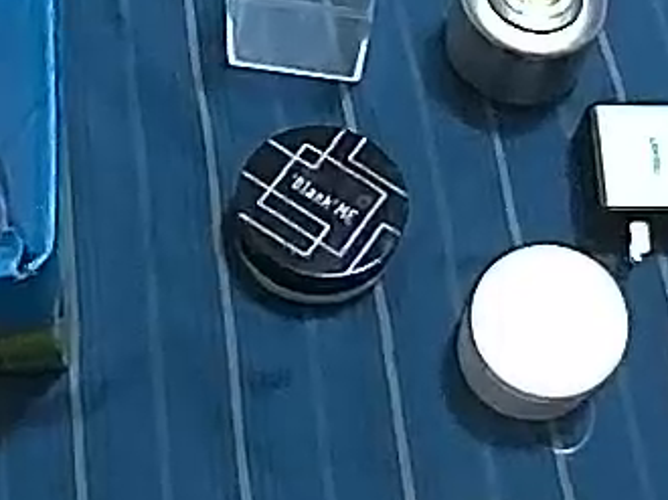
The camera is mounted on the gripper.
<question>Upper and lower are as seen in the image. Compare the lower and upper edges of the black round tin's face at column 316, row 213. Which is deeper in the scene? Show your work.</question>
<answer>Normal (right, down, forward): x=0.10, y=-0.41, z=-0.91
Result: Upper.</answer>
